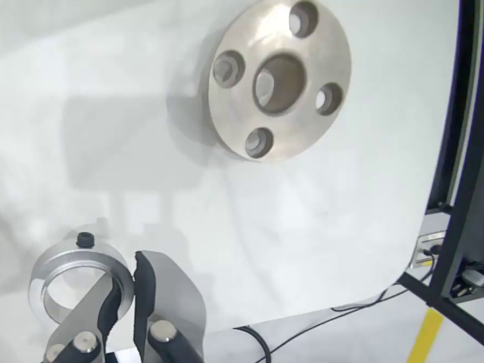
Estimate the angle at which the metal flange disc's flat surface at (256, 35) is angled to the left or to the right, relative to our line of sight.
Right by 24°
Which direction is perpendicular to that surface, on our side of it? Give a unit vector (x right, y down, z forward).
[0.38, 0.22, -0.90]
